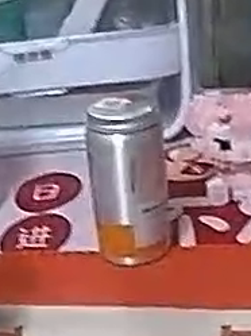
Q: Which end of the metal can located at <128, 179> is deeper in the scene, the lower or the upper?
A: Lower.
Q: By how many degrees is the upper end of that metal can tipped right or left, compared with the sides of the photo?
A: 6 deg left.
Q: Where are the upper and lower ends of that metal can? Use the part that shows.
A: <119, 94> and <138, 264>
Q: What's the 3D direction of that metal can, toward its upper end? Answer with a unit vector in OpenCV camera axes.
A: x=-0.11, y=-0.93, z=-0.36
